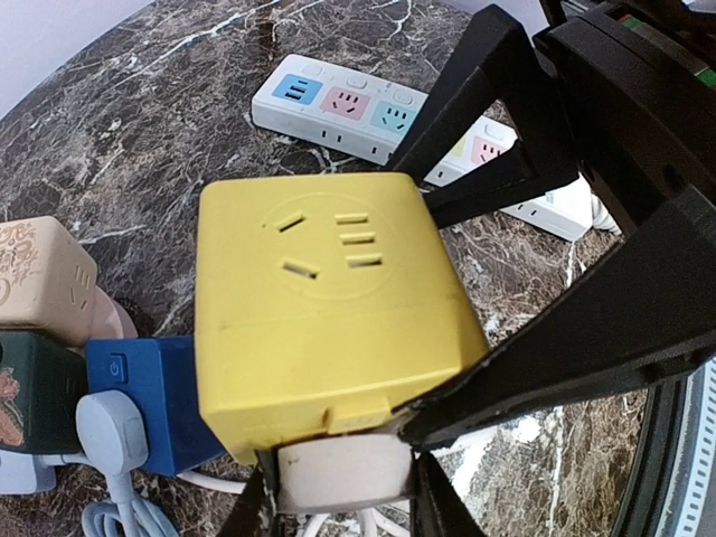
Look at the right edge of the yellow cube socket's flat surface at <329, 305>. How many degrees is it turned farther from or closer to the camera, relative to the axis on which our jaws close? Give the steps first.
Normal (right, down, forward): [0.17, -0.59, -0.79]
Line between the fingertips: [1.00, -0.02, 0.01]
Result: farther from the camera by 10°
